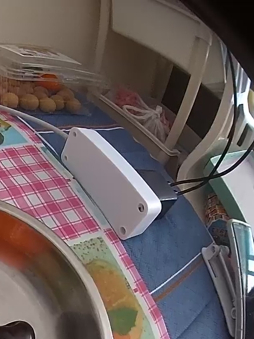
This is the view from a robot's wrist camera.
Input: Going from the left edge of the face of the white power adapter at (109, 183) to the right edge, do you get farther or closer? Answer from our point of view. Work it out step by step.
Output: Normal (right, down, forward): (-0.56, 0.01, -0.83)
Result: Closer
